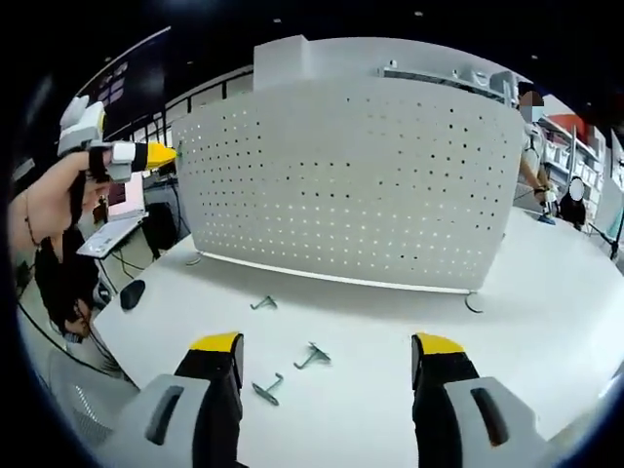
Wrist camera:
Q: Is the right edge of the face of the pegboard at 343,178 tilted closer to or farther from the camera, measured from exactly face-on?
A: Closer
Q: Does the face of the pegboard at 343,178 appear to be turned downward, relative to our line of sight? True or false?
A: True
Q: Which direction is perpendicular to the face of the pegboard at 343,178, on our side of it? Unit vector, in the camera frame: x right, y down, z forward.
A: x=-0.31, y=0.45, z=-0.83
